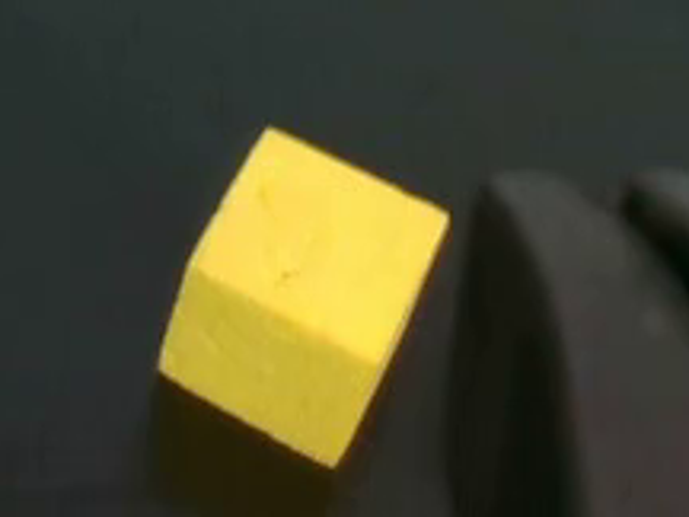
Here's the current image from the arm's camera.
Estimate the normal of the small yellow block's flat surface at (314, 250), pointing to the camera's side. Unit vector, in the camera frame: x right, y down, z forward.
x=0.20, y=-0.64, z=-0.74
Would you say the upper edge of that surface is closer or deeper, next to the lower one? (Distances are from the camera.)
deeper
